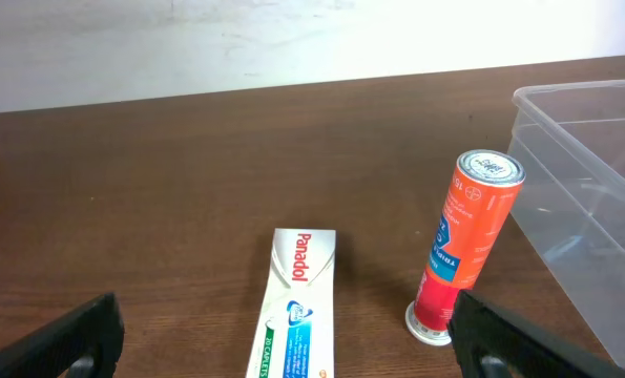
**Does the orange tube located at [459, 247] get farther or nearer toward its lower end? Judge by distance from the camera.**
Farther.

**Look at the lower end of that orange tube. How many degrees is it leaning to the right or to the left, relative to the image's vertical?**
24 degrees left.

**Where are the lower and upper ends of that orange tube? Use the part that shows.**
[418, 340] and [500, 152]

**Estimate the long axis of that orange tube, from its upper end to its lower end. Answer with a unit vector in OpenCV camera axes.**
[0.01, 0.75, 0.66]

